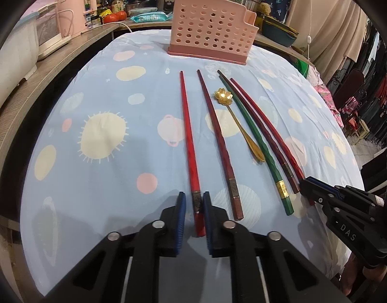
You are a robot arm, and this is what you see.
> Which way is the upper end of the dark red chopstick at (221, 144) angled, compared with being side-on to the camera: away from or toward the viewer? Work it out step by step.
Ends: upper (197, 70); lower (239, 220)
Axis, lower to upper (right, down, forward): (-0.14, -0.86, 0.49)
Result: Away from the viewer
